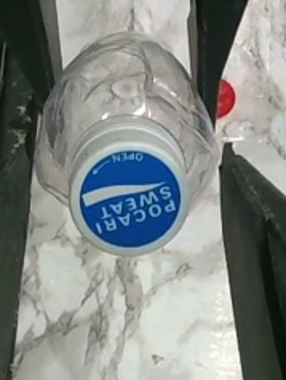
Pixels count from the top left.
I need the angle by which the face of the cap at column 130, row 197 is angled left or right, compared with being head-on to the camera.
1 degree right
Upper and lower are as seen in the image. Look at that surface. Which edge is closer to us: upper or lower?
the upper edge
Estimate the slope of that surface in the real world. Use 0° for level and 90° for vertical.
19 degrees
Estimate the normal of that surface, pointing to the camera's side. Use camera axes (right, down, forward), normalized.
[0.04, 0.36, -0.93]
